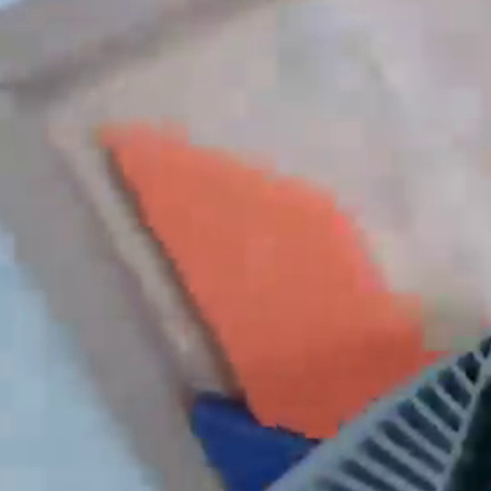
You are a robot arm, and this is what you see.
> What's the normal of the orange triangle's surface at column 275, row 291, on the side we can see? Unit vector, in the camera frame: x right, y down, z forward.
[-0.23, 0.06, -0.97]
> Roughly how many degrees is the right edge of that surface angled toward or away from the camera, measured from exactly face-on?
Toward by 12 degrees
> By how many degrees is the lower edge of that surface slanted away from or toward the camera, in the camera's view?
Away by 7 degrees
